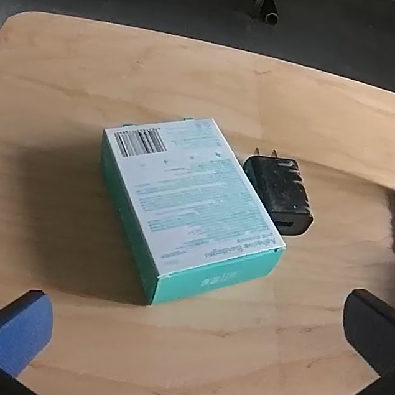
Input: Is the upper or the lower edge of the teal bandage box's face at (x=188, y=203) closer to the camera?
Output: lower
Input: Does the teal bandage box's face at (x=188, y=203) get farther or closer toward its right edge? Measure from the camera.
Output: farther
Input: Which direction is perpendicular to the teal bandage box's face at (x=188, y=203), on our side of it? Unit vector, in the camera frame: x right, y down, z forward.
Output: [0.22, -0.62, -0.75]
